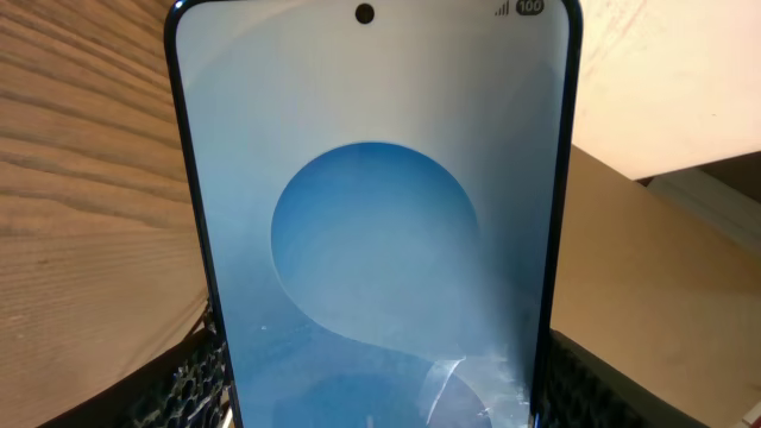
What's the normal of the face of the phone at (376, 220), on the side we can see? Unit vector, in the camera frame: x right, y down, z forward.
x=-0.06, y=0.28, z=-0.96

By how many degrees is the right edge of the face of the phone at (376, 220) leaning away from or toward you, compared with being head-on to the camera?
toward by 4°

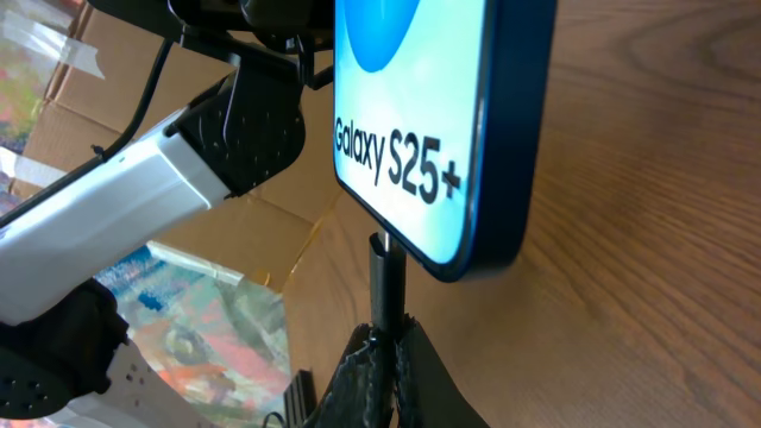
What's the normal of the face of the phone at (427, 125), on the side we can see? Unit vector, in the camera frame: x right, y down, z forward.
x=-0.93, y=0.07, z=-0.37

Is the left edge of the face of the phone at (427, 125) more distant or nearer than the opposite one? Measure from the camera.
more distant

